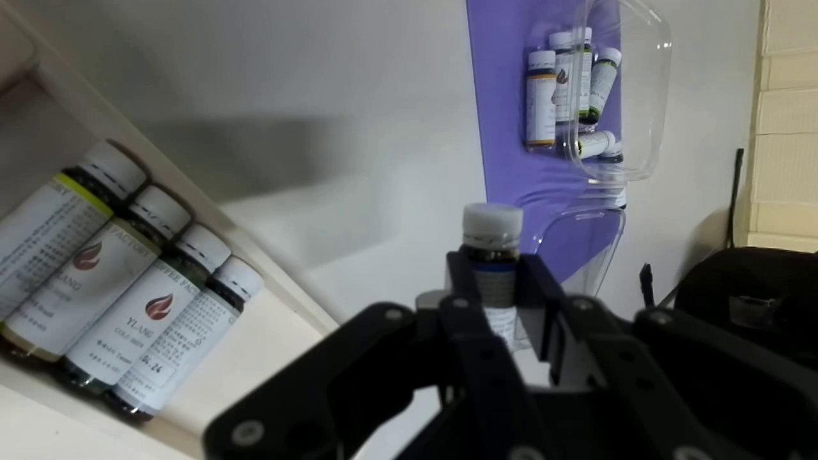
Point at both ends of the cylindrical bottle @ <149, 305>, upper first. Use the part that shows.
<213, 234> and <74, 389>
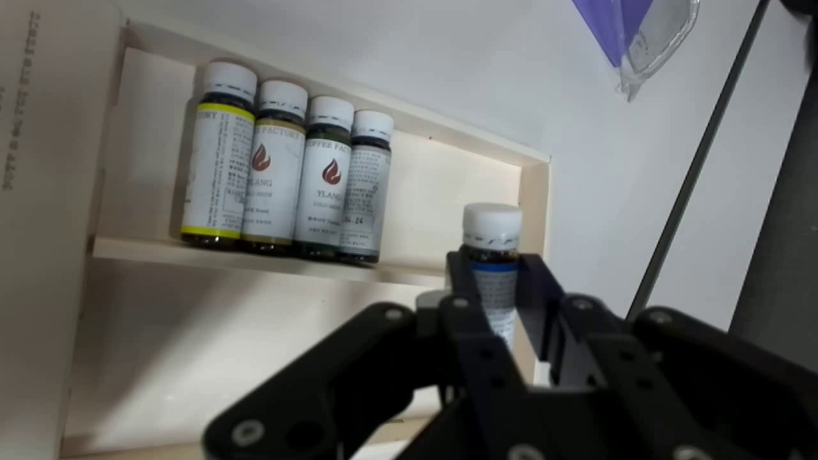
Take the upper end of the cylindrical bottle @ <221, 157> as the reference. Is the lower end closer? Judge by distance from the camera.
Yes.
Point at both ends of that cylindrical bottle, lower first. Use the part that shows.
<208, 247> and <234, 64>
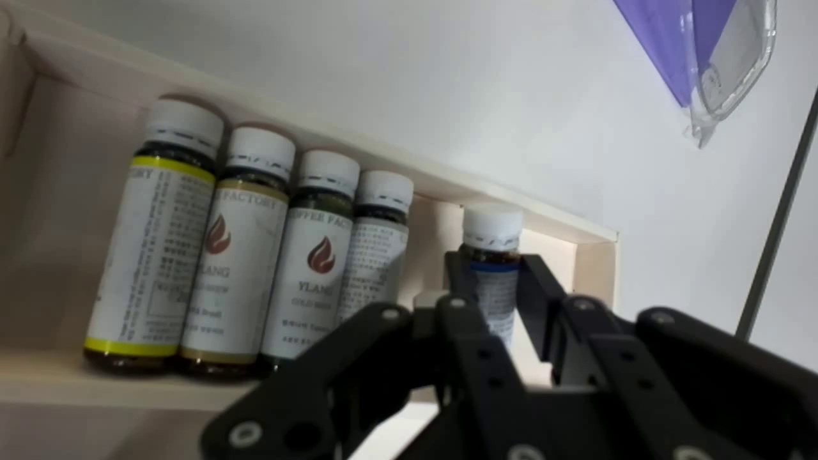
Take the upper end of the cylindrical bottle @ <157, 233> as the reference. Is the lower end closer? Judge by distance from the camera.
Yes.
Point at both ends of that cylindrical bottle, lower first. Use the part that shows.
<119, 371> and <192, 104>
